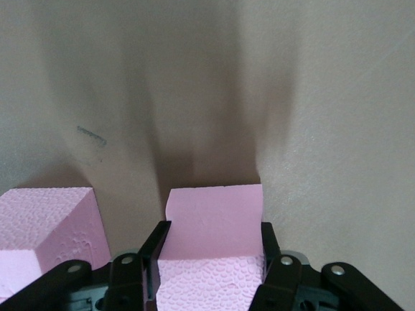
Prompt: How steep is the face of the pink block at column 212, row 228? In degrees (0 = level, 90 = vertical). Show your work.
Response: Normal (right, down, forward): (-0.13, -0.88, -0.45)
Up: (-0.11, 0.41, -0.91)
Result: 86°.

